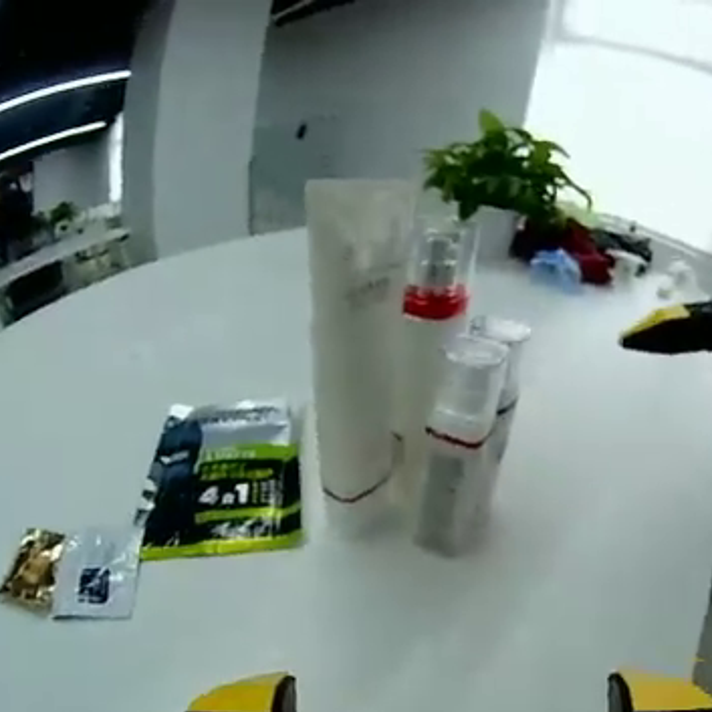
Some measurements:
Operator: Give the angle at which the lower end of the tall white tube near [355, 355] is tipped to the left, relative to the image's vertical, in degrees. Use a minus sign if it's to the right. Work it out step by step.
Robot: Ends: lower [359, 533]; upper [361, 179]
Result: 0
